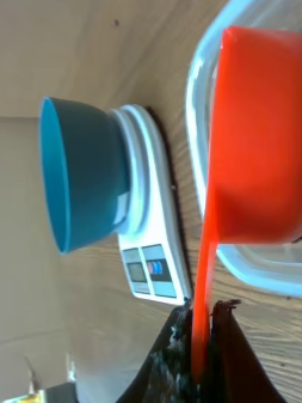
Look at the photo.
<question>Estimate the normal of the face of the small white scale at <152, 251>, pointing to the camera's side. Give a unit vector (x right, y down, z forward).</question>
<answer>x=-0.90, y=0.21, z=-0.38</answer>
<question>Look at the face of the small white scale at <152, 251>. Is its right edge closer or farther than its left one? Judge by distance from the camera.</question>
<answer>Closer</answer>
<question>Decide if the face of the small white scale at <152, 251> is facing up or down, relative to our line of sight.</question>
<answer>Down</answer>
